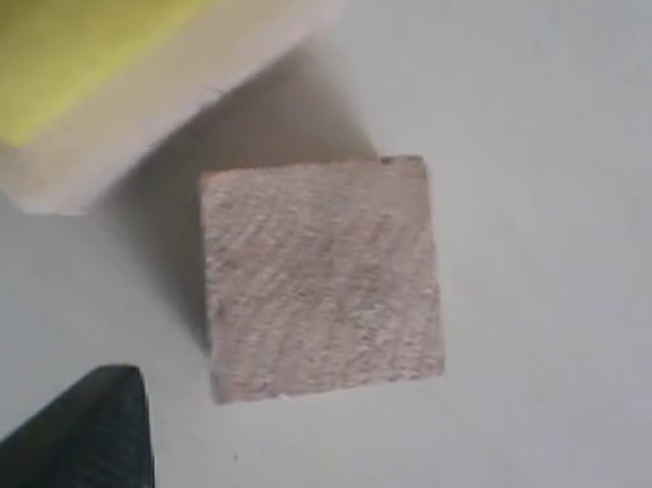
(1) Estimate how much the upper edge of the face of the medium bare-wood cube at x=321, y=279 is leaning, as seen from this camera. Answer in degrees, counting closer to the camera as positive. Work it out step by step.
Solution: Normal (right, down, forward): (0.11, 0.01, -0.99)
Result: 3
